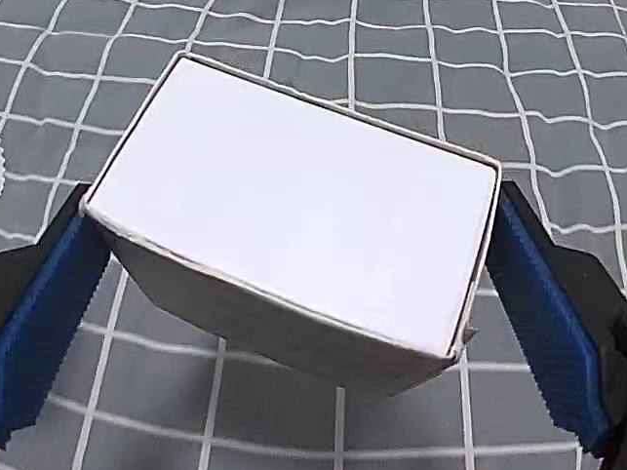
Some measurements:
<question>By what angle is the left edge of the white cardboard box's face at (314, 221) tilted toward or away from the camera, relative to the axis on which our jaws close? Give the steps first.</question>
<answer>Normal (right, down, forward): (0.03, -0.36, -0.93)
Line between the fingertips: (1.00, 0.00, 0.02)
Result: 1 degree toward</answer>
